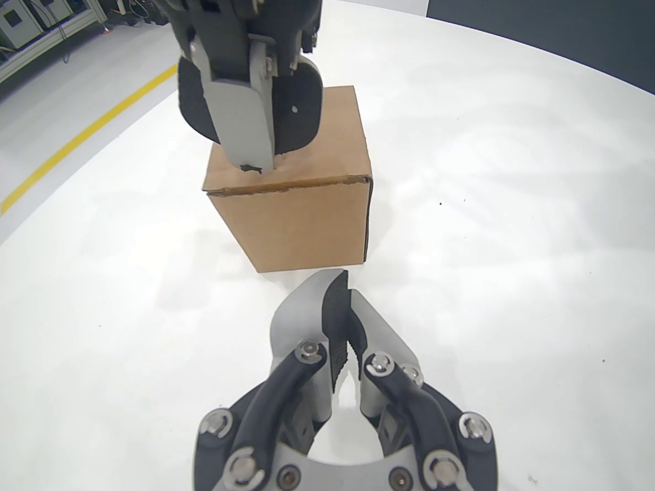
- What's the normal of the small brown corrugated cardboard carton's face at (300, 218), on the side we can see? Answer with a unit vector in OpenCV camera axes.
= [0.06, 0.80, -0.60]
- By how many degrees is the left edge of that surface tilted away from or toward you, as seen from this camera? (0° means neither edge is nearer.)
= 0°
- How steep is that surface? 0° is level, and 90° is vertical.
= 88°
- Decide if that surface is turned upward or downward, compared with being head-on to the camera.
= down
